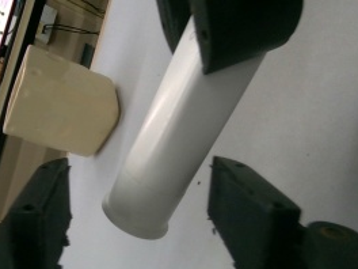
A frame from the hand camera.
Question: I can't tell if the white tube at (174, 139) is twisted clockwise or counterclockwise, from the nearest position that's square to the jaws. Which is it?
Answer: clockwise

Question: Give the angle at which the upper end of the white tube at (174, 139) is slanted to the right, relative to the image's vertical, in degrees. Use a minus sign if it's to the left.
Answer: 26

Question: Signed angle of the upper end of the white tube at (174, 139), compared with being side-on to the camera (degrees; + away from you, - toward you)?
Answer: -13

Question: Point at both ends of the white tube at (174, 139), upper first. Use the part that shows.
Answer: (225, 33) and (129, 233)

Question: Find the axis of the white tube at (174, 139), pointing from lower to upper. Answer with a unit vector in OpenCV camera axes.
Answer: (0.42, -0.89, -0.18)

